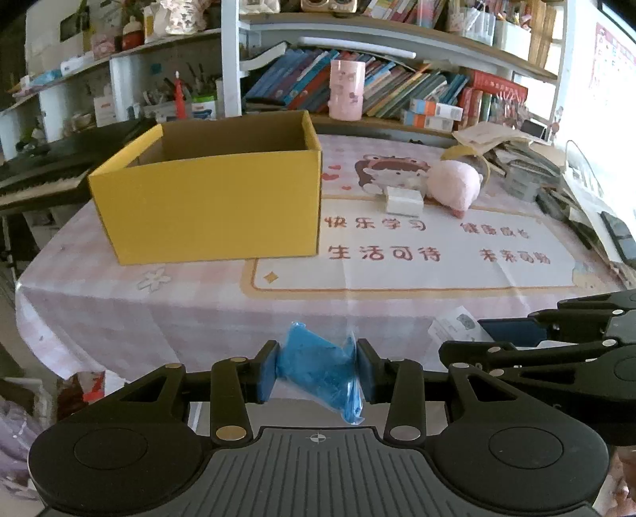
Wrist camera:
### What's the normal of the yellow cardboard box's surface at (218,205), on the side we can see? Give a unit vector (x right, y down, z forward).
x=0.10, y=0.64, z=-0.76

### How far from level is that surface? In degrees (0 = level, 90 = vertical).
89 degrees

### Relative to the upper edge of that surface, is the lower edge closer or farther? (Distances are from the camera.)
farther

